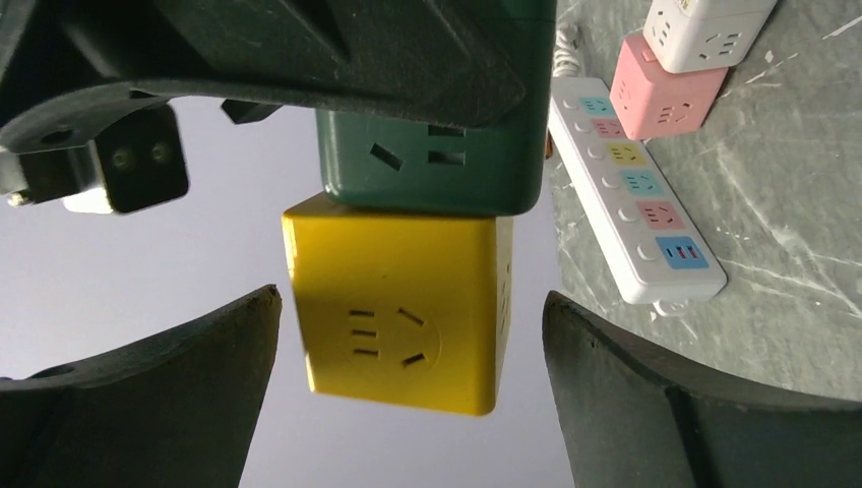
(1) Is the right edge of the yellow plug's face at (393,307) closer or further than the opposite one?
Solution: closer
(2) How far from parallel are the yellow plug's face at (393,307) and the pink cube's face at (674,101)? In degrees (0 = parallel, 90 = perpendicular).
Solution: 40 deg
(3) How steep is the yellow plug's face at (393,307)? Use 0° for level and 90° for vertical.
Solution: 71 deg
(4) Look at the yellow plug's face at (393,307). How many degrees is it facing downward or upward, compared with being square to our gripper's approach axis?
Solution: up by 30 deg
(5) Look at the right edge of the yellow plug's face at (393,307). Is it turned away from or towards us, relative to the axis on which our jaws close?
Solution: towards
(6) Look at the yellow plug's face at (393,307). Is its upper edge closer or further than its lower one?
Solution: closer
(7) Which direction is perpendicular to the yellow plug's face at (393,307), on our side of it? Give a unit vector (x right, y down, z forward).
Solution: [-0.24, 0.33, -0.91]
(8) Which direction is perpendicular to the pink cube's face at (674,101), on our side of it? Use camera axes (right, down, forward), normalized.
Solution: [0.10, 0.82, -0.57]
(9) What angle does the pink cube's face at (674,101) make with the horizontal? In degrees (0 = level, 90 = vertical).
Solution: 90 deg
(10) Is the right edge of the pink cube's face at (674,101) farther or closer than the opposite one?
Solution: farther
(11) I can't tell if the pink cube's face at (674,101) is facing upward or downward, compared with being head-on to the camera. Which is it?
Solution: down
